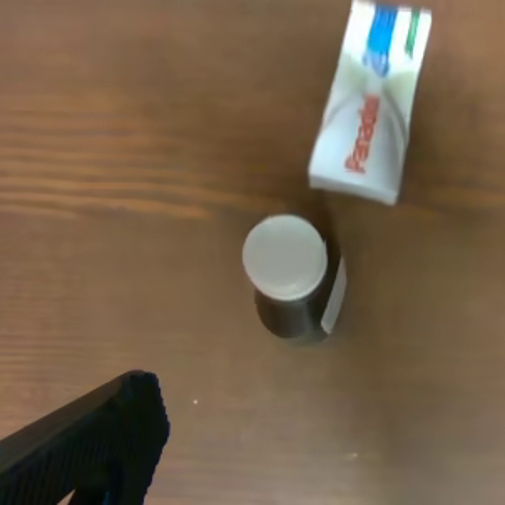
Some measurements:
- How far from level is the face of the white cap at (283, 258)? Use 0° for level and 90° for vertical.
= 2°
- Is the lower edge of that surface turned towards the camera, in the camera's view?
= yes
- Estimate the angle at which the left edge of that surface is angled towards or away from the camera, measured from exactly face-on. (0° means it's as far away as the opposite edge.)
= 7° away from the camera
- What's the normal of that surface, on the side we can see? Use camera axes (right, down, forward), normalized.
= x=-0.17, y=-0.22, z=-0.96
